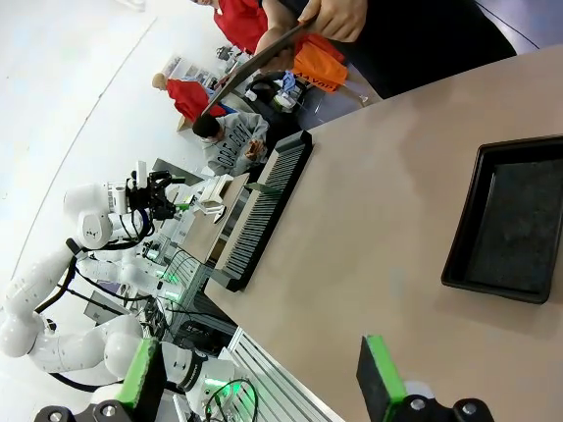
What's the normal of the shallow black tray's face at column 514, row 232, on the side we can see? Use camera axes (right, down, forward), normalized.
[-0.81, -0.48, -0.32]
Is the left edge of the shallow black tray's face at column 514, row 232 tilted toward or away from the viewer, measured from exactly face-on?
Away
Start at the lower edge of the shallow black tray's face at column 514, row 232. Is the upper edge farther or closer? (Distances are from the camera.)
Farther
